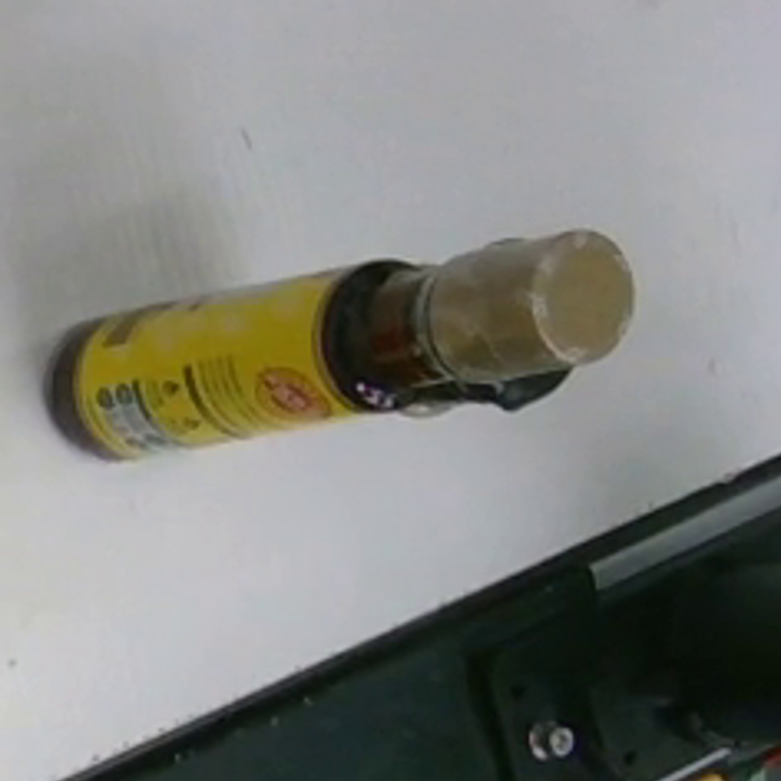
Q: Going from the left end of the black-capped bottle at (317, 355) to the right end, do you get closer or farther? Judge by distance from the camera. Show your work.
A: Ends: right (635, 302); left (50, 400)
Axis, left to right (right, down, forward): (0.78, -0.08, -0.62)
Result: Closer
